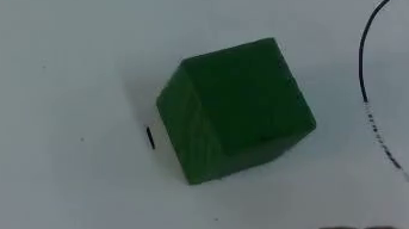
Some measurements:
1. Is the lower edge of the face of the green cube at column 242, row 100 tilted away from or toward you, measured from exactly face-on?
Toward me
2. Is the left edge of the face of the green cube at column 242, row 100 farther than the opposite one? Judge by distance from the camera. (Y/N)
N
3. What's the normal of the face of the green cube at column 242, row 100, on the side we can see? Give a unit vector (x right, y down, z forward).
(0.27, -0.37, -0.89)
